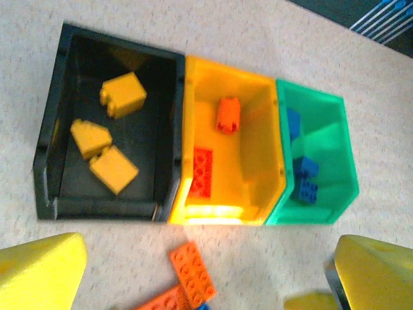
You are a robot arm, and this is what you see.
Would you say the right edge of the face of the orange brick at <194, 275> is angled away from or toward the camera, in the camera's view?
away
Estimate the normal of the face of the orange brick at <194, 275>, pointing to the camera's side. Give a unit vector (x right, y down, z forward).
[0.34, -0.26, -0.91]
